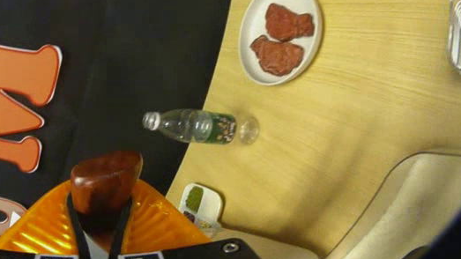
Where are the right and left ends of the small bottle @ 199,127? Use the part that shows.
256,132 and 143,119

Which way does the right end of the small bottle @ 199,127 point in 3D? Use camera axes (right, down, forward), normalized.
[0.83, 0.11, 0.55]

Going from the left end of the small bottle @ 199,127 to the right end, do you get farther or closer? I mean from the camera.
farther

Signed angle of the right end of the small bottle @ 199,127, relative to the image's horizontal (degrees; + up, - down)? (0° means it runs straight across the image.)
-7

